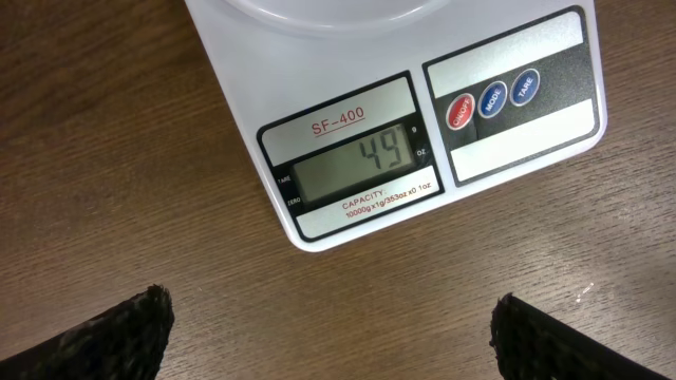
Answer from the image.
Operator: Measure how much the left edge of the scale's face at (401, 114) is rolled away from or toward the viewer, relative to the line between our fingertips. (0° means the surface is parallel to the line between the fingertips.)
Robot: Toward by 3 degrees.
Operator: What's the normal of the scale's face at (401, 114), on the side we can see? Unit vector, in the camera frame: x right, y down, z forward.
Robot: [0.06, 0.26, -0.96]
